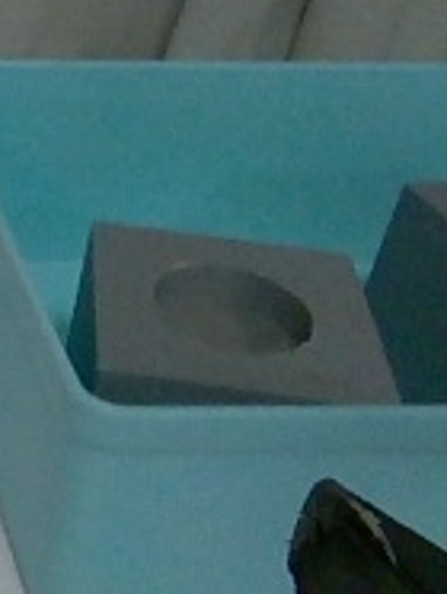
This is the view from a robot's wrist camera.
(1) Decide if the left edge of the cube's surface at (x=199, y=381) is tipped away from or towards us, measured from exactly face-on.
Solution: towards
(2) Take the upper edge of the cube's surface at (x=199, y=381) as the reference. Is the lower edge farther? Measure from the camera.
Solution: nope
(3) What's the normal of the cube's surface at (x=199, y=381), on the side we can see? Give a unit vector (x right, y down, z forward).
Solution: [0.23, -0.81, -0.54]
